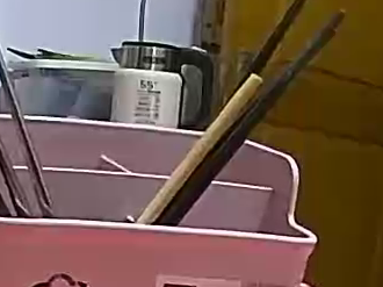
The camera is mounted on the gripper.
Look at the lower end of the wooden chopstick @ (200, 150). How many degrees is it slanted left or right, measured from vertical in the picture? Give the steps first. Ends: lower (140, 225); upper (260, 77)
Result: 39° left
